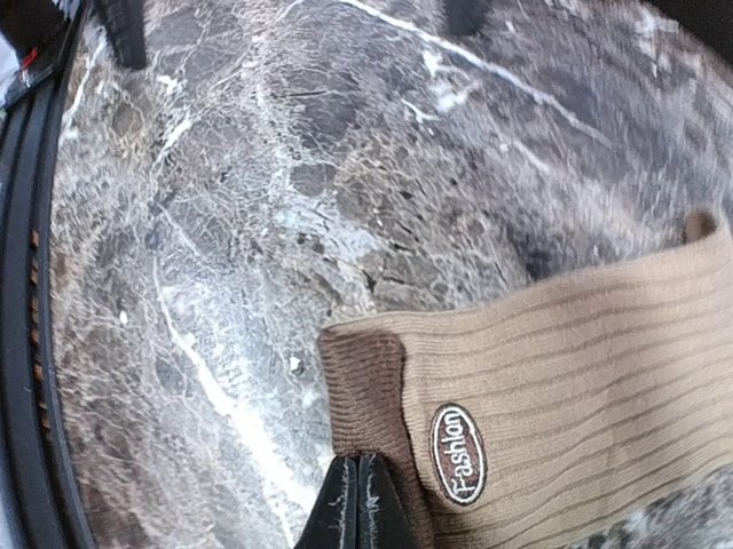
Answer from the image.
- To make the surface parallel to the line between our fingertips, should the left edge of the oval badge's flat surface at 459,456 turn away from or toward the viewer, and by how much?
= Turn it toward the viewer by 10°.
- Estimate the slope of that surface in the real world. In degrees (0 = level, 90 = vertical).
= 7°.
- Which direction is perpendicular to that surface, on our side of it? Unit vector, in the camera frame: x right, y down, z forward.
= x=-0.16, y=-0.48, z=-0.86
